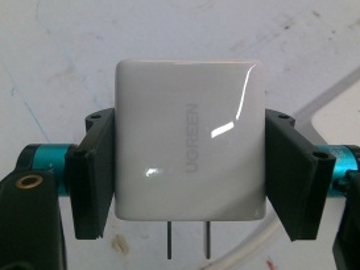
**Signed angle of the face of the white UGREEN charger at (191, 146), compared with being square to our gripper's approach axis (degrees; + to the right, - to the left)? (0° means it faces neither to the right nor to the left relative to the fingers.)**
-1

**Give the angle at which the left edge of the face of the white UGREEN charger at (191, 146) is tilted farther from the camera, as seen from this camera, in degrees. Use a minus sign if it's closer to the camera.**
-6

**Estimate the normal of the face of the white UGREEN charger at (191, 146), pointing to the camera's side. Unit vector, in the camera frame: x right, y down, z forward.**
x=0.06, y=-0.03, z=-1.00

